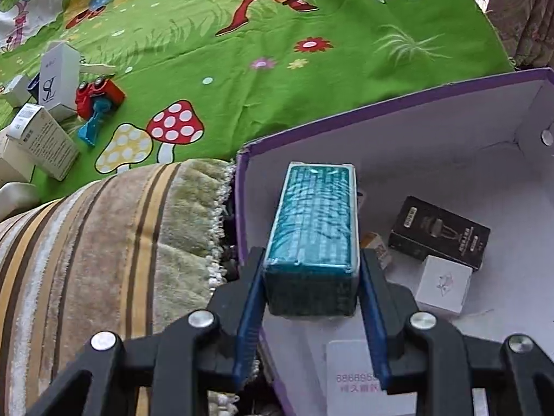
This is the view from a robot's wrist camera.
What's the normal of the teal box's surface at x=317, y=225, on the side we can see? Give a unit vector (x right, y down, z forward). x=-0.05, y=-0.79, z=-0.61
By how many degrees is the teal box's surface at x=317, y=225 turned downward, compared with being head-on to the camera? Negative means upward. -49
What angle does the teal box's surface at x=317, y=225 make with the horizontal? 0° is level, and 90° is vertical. 28°.
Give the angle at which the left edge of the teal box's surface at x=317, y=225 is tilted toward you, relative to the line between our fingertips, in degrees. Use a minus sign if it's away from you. 1
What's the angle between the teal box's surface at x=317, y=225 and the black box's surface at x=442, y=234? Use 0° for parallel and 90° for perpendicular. 28°.
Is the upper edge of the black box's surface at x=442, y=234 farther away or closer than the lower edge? Farther away.
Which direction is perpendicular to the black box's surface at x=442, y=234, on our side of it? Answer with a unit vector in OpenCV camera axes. x=-0.21, y=-0.43, z=-0.88
